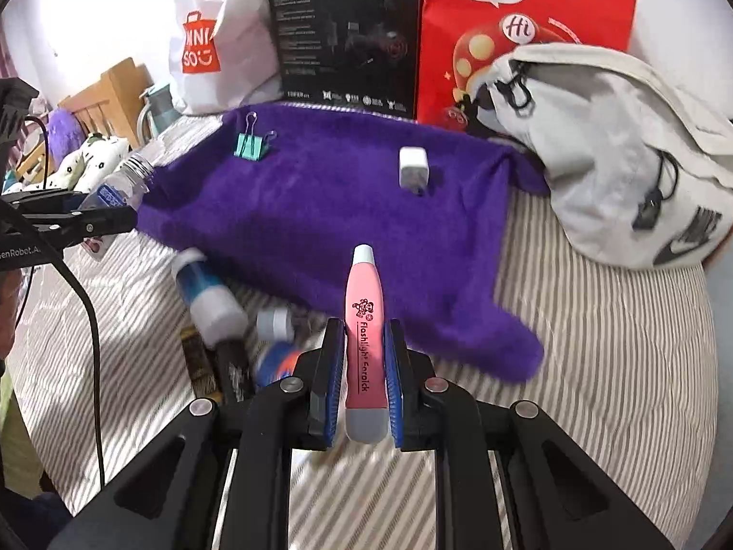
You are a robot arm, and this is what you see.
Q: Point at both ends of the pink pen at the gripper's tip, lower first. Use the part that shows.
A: (x=367, y=443) and (x=363, y=245)
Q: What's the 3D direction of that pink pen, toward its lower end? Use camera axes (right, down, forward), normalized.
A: x=0.03, y=0.88, z=-0.48
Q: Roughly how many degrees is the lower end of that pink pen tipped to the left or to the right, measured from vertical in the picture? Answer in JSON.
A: {"direction": "right", "degrees": 1}
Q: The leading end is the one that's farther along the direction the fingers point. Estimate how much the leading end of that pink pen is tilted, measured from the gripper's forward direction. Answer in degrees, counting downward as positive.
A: -42
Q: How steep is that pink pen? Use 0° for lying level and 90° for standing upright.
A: 4 degrees
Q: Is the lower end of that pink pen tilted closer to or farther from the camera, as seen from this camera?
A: closer
